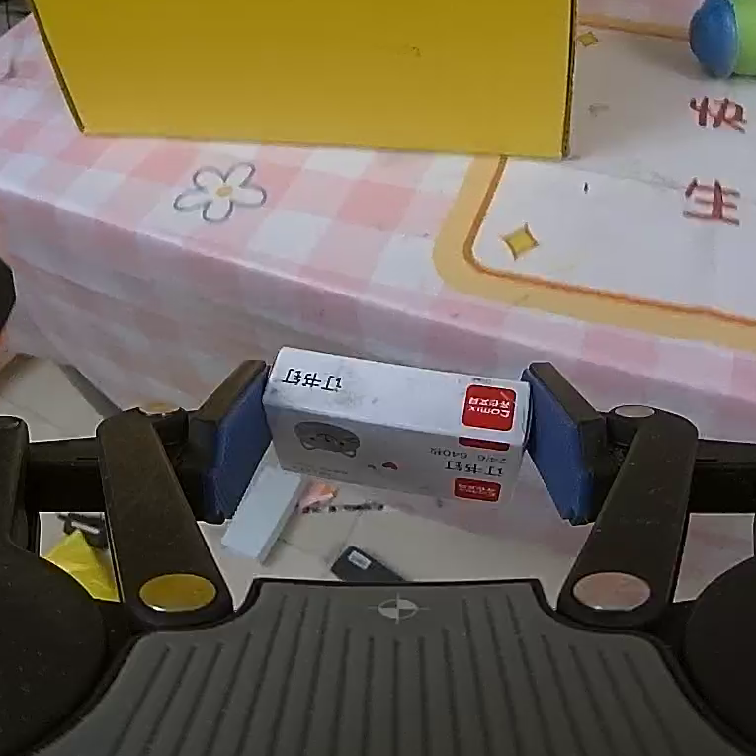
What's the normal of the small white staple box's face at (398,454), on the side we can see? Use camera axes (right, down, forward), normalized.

x=-0.19, y=0.75, z=-0.63

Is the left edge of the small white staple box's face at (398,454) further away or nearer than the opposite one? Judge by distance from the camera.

Further away.

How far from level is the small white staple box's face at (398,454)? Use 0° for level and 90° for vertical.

83 deg.

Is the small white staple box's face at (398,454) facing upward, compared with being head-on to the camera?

No.

